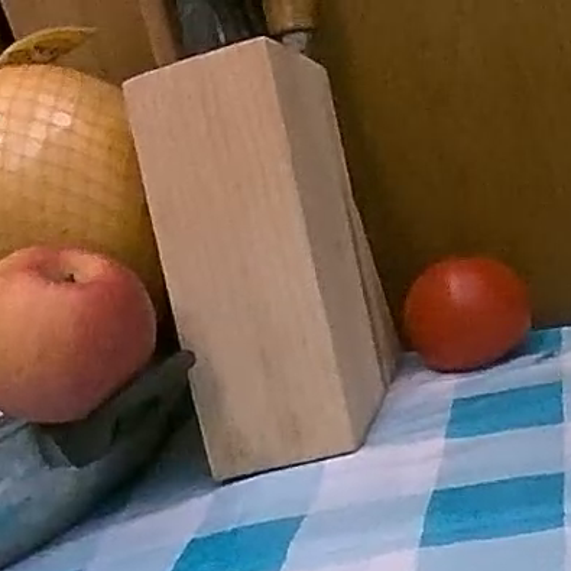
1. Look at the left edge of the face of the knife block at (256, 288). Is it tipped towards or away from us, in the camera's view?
away from us
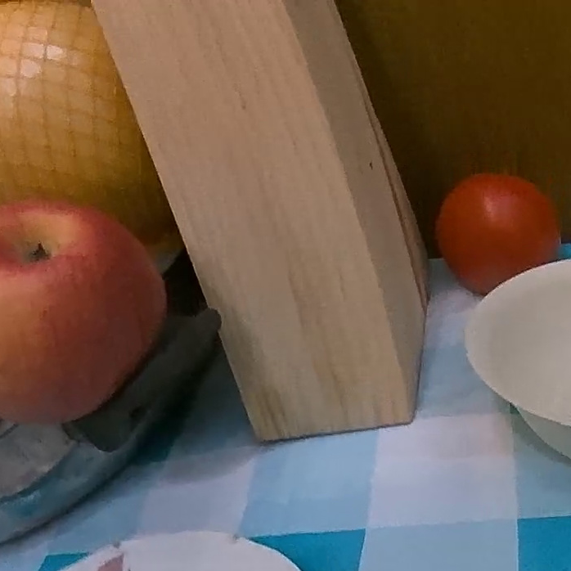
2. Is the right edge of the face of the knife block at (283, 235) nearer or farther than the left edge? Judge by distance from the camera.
nearer
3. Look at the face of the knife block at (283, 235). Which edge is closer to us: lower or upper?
the upper edge
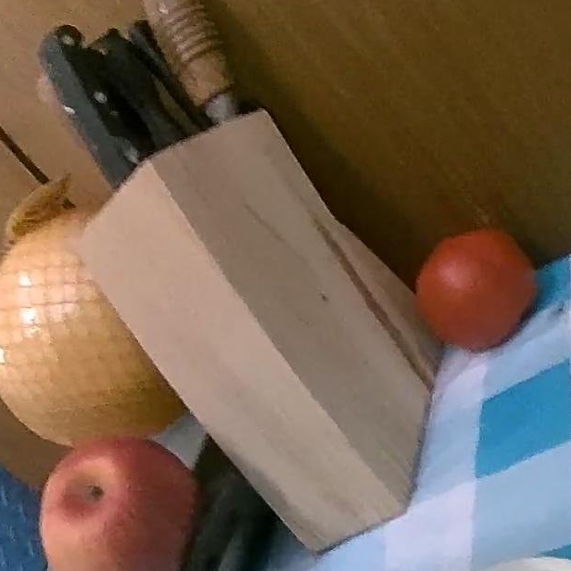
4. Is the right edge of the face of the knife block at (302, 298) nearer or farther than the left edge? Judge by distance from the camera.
farther
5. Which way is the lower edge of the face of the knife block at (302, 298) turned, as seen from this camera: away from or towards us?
towards us
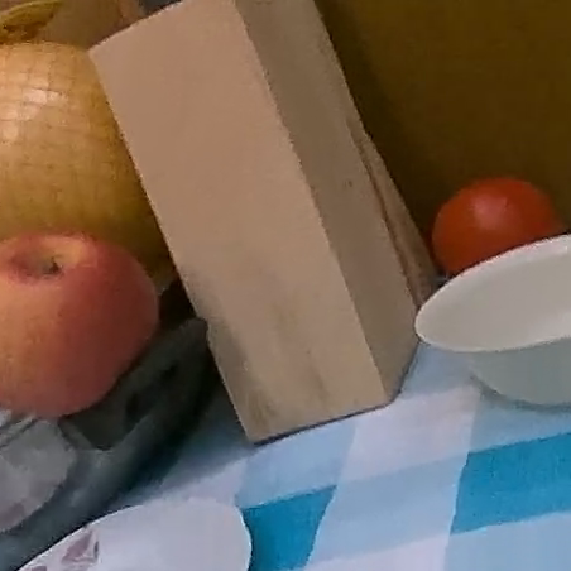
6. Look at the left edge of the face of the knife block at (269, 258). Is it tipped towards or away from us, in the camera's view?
away from us
